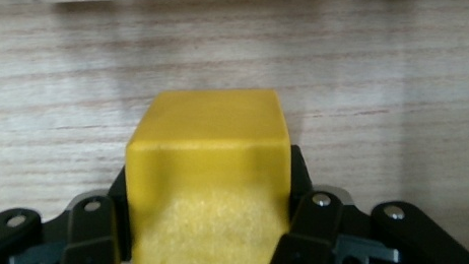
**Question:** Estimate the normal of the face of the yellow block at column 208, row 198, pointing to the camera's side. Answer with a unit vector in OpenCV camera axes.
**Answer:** [0.03, 0.38, -0.93]

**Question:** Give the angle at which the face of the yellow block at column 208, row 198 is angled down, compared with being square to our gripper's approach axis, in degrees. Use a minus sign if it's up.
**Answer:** 0

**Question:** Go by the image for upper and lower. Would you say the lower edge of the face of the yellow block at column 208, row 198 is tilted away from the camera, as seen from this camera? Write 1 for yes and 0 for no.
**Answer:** 1

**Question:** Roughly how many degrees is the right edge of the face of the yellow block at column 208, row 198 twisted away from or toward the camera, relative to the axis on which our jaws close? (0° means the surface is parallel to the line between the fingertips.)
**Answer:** Away from the camera by 2°

